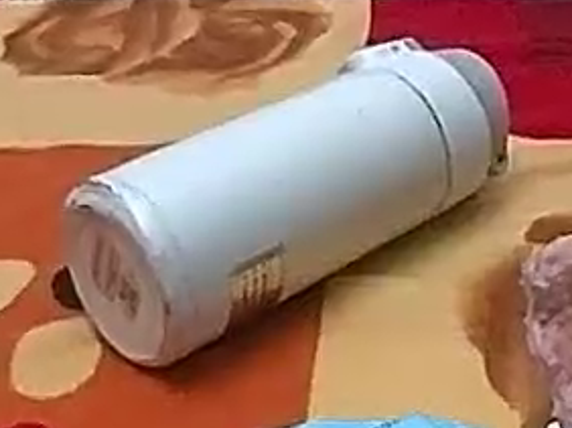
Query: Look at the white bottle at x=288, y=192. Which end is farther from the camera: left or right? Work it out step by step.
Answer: Ends: right x=500, y=83; left x=79, y=305
Axis, left to right (right, down, forward): x=0.73, y=-0.39, z=0.55
Result: Right.
